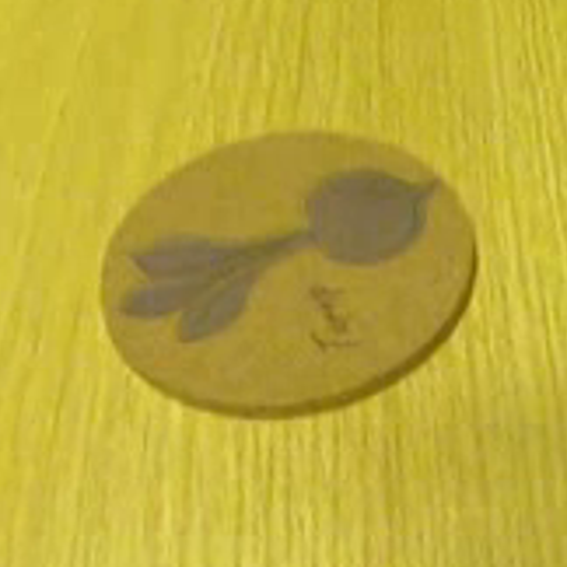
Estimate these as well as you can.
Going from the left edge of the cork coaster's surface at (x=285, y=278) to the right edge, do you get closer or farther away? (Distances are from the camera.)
closer
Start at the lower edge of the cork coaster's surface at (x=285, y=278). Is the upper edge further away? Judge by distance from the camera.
yes
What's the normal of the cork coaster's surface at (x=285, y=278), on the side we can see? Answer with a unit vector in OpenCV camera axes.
(-0.19, -0.61, -0.77)
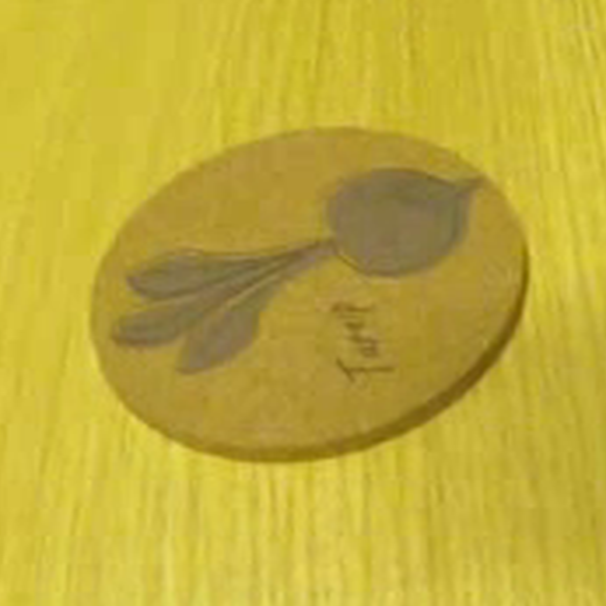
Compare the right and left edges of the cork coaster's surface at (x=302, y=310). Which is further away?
left
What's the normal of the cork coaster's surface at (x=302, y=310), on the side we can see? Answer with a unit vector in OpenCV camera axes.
(-0.22, -0.60, -0.77)
